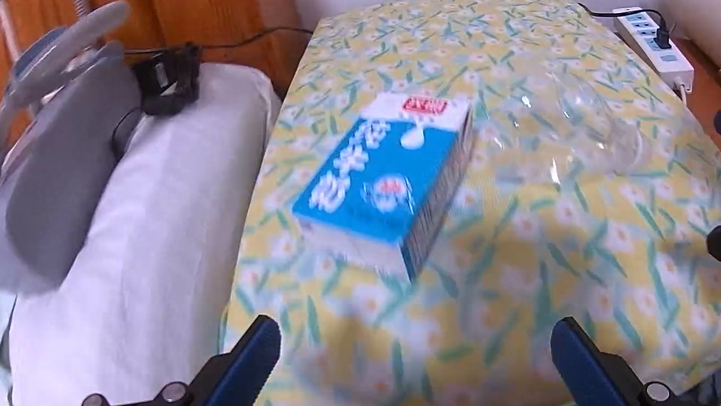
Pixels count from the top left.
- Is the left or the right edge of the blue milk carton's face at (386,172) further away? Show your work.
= Normal (right, down, forward): [-0.23, -0.60, -0.76]
Result: The left edge
